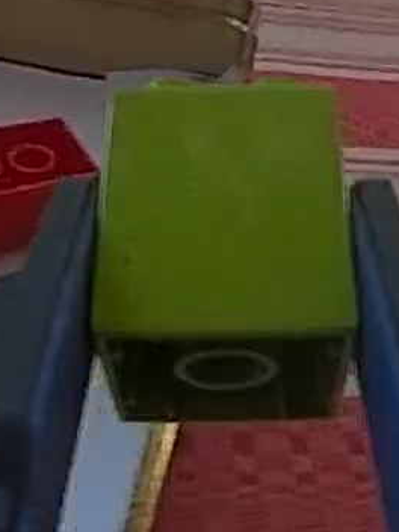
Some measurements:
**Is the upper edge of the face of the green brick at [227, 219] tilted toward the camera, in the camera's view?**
No.

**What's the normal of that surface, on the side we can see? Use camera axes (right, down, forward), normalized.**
x=-0.01, y=-0.48, z=-0.88

